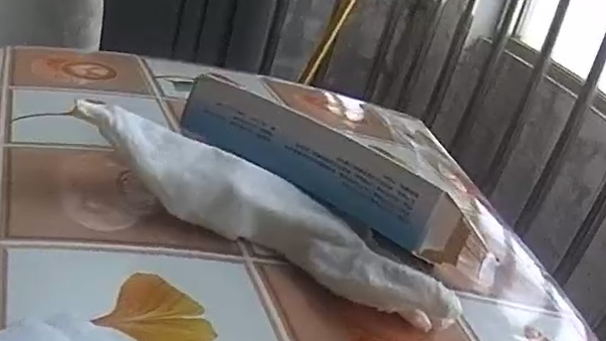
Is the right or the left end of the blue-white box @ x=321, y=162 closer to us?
The right end
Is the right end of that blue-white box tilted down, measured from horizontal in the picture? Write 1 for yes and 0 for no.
1
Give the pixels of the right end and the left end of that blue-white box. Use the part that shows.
x=448, y=245 and x=186, y=93
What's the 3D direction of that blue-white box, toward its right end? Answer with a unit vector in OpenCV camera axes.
x=0.80, y=0.46, z=-0.39
